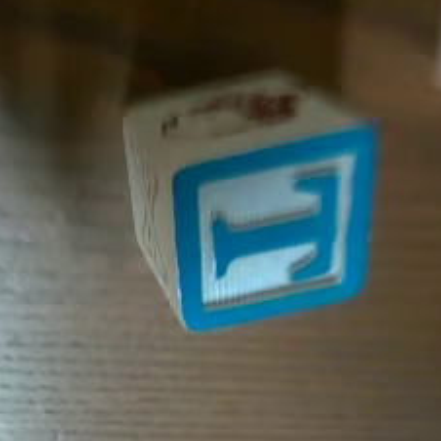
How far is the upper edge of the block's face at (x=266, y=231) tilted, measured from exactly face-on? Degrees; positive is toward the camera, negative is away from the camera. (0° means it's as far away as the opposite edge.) 28
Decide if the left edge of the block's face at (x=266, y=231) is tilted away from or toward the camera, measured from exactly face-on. toward
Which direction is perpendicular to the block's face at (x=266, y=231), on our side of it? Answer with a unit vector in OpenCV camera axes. [0.33, 0.42, -0.84]
